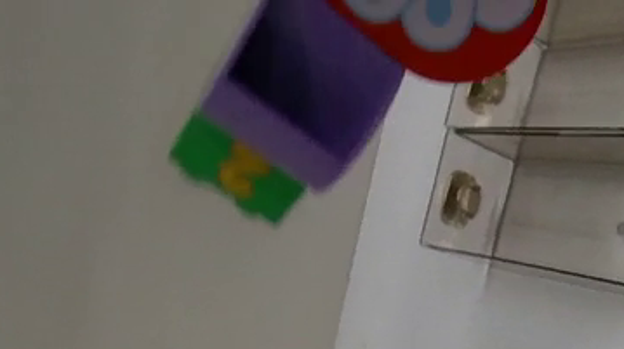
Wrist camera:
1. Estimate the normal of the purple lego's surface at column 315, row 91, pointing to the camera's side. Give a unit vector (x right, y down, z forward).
(-0.06, 0.19, -0.98)
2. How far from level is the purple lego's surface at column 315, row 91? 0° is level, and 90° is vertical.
63 deg
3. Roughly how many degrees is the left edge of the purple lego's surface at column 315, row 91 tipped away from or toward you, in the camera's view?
3 deg away
